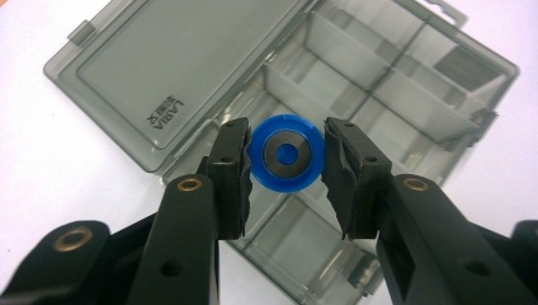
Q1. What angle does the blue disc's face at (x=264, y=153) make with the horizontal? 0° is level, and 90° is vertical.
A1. 15°

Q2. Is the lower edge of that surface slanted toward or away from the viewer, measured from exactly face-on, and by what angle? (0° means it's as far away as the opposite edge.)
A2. Away from the viewer by 3°

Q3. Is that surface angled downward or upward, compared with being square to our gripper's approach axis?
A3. Upward

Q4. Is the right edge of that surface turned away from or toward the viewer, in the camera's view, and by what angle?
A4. Toward the viewer by 3°

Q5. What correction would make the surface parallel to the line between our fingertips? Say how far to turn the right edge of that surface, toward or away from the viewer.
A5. Turn it away from the viewer by 2°

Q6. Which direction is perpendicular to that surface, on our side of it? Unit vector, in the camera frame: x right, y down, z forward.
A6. x=-0.04, y=0.06, z=-1.00

